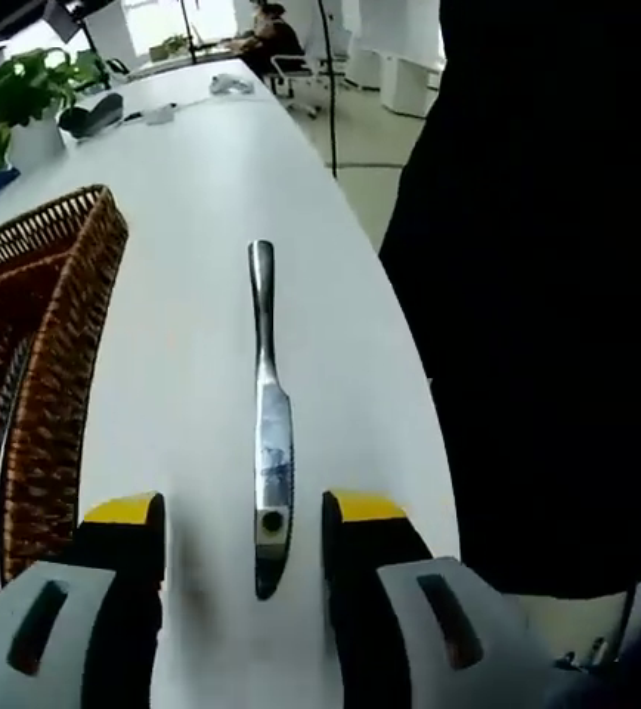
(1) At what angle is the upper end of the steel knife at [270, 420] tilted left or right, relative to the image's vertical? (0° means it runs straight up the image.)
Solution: 3° left
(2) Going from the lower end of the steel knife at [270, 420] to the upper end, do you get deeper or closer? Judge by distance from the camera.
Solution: deeper
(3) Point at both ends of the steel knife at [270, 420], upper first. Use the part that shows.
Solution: [258, 240] and [274, 598]
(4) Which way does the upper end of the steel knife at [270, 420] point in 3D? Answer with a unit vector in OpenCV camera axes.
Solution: (-0.14, -0.86, 0.50)
